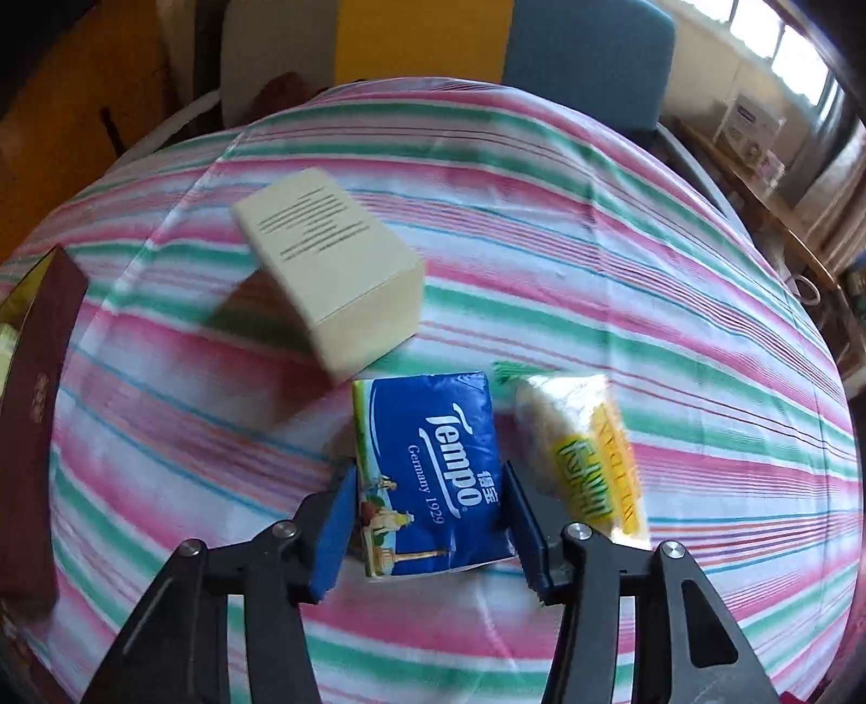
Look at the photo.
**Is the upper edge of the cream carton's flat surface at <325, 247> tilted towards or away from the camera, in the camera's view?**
away from the camera

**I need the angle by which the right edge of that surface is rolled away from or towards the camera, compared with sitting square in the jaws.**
4° away from the camera

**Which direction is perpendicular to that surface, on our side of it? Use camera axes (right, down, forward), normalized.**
x=0.08, y=-0.45, z=-0.89

